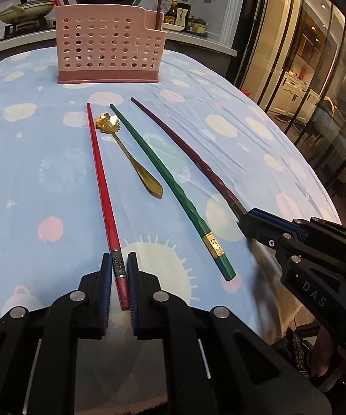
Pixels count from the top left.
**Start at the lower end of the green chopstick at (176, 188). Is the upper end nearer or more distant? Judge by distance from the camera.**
more distant

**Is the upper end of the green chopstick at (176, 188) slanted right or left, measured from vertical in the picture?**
left

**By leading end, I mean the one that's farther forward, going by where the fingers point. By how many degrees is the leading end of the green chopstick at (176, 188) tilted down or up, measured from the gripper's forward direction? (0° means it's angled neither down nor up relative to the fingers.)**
up by 42 degrees

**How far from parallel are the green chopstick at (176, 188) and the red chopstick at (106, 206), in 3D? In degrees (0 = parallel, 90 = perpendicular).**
12 degrees

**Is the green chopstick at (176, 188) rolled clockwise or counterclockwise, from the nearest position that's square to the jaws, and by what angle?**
counterclockwise by 32 degrees

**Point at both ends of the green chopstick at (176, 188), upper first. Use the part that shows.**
(110, 104) and (232, 279)

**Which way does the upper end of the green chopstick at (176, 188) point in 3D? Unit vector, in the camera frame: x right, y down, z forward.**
(-0.51, -0.78, 0.36)

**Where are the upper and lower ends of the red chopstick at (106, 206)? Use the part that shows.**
(87, 102) and (127, 309)

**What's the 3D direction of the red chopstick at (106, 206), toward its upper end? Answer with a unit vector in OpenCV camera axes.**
(-0.33, -0.82, 0.46)

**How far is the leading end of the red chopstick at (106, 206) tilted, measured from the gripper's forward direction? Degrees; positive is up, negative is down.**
42

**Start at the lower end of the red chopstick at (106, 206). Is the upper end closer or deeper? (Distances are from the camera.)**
deeper

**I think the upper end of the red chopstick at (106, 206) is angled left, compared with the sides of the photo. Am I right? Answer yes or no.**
yes

